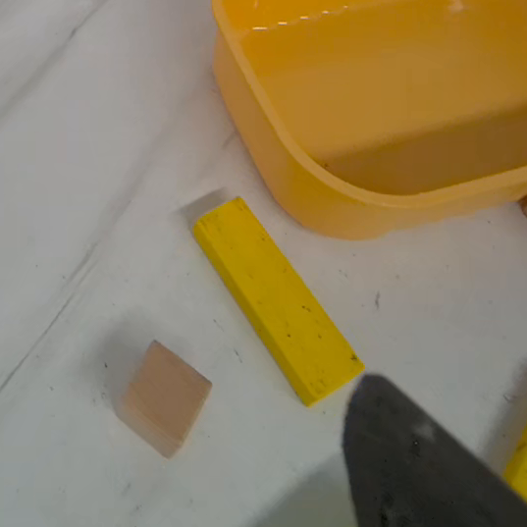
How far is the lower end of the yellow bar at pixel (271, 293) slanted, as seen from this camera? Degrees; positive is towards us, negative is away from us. 7
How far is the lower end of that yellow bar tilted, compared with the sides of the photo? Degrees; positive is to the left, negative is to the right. -34
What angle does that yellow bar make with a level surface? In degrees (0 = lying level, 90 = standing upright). 1 degree
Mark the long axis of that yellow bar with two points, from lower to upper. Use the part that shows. (335, 390) and (214, 207)
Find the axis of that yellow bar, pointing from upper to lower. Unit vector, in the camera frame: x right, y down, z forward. [0.55, 0.82, -0.16]
